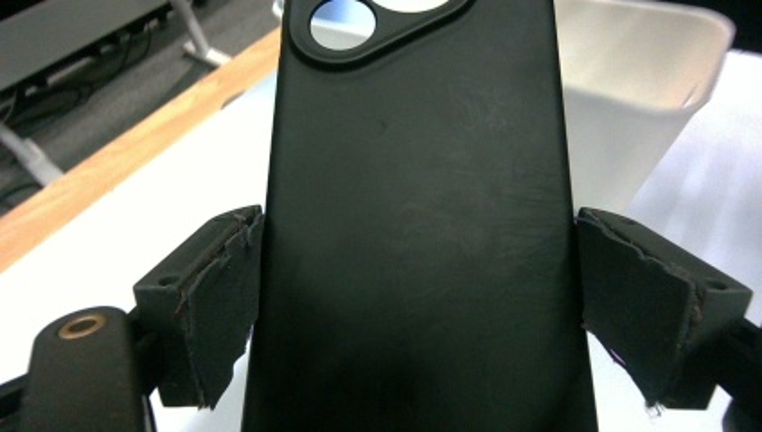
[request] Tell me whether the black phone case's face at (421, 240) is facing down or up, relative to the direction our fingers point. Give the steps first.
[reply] Normal (right, down, forward): (0.02, -0.18, -0.98)
Fingers: (0.00, -0.30, 0.95)
Result: up
